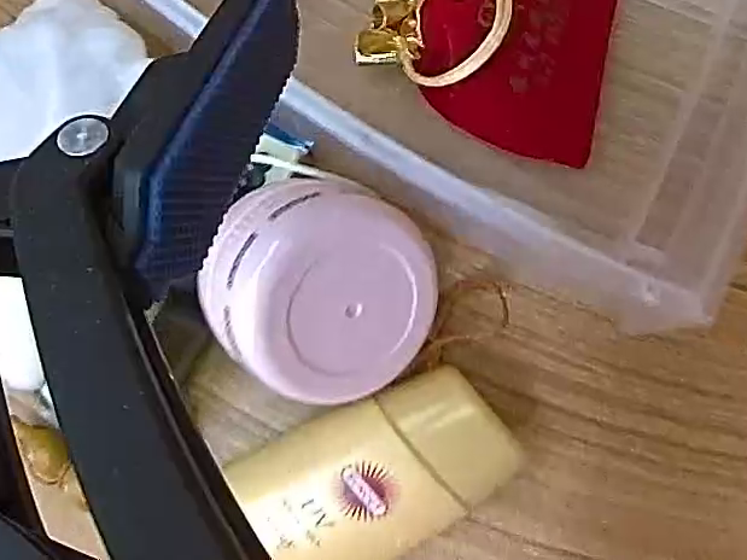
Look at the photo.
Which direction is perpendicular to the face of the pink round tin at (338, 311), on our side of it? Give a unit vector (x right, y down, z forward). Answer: (0.56, 0.34, -0.75)
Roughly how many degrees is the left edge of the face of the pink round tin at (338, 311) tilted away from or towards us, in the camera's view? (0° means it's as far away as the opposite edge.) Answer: 35 degrees towards us.
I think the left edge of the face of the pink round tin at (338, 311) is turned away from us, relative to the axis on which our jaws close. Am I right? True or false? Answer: False.
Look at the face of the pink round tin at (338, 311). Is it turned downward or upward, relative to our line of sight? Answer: Downward.
